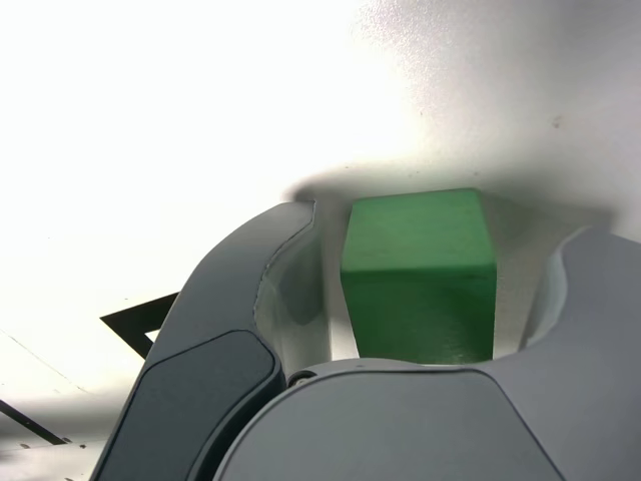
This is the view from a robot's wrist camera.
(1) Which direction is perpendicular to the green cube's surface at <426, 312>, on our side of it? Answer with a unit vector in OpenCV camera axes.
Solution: [-0.19, 0.52, -0.83]
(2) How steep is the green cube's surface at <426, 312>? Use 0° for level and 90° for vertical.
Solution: 4 deg
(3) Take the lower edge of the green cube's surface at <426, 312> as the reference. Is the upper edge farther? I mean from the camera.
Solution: no
